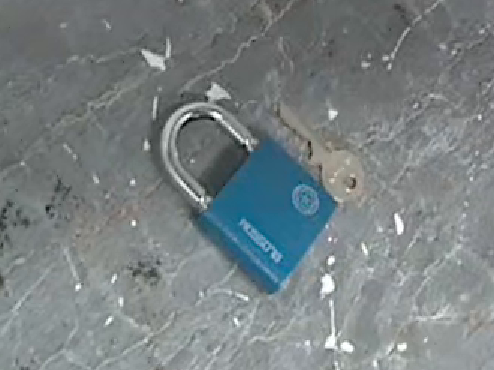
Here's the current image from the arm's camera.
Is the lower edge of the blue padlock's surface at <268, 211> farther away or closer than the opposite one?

Closer.

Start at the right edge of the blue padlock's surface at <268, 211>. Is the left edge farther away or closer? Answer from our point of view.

Closer.

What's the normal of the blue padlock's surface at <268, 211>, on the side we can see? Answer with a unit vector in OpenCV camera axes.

x=0.33, y=-0.33, z=-0.88

